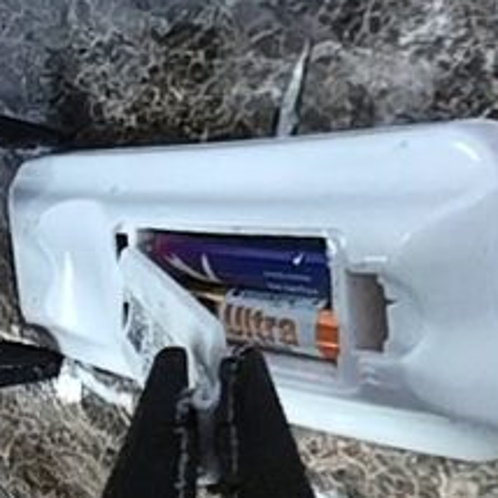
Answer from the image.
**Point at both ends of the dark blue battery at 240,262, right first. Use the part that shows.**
332,269 and 149,253

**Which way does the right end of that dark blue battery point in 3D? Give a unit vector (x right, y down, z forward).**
[0.70, 0.05, -0.71]

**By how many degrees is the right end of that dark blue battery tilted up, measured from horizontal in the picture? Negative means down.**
-5

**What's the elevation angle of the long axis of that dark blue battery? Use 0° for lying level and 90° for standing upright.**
1 degree

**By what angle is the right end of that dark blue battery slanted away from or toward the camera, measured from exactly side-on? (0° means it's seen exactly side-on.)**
47 degrees toward the camera

